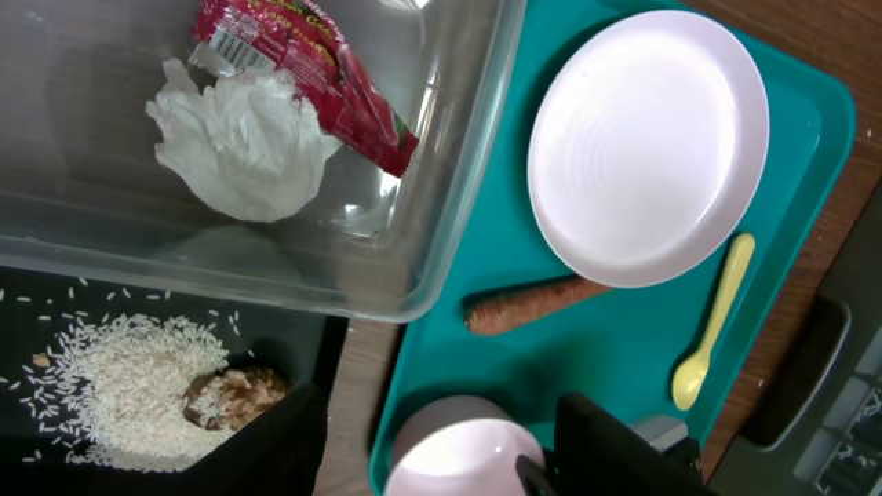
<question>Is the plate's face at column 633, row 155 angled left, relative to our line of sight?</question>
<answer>No.</answer>
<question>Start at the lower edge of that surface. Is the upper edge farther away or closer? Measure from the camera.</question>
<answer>Closer.</answer>
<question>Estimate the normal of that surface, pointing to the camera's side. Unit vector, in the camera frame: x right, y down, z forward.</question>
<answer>(0.21, 0.29, -0.93)</answer>
